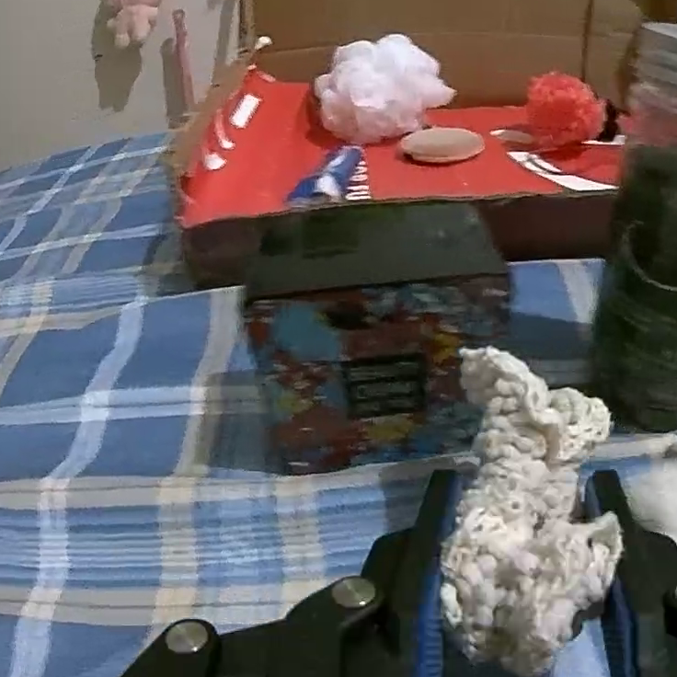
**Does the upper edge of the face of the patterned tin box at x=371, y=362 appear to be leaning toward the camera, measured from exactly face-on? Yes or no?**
Yes.

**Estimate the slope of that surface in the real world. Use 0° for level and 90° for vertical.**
89 degrees.

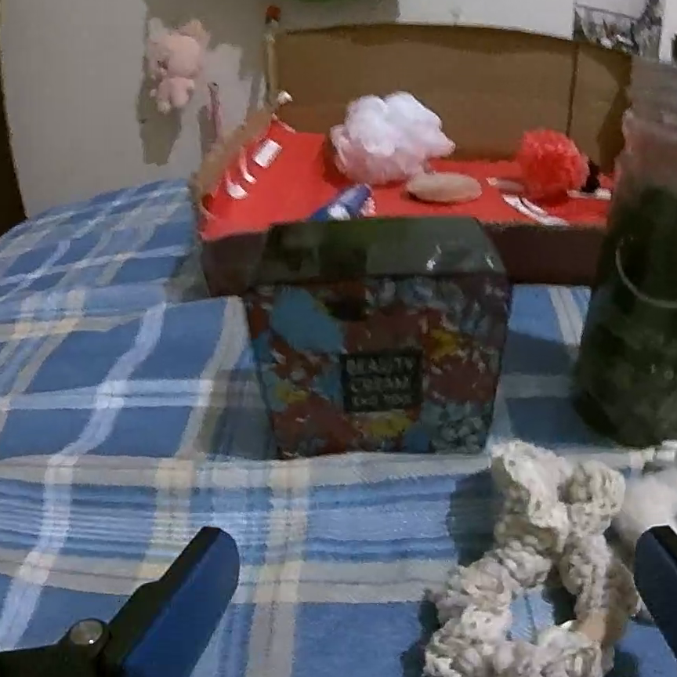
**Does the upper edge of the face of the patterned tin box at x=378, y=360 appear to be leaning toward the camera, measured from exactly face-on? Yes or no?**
Yes.

